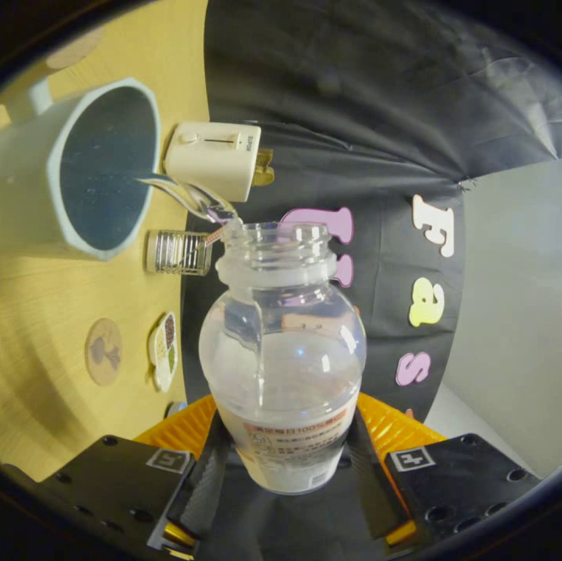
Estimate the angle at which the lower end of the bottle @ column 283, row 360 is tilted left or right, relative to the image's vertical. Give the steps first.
Ends: lower column 296, row 494; upper column 275, row 222
Result: Right by 4 deg
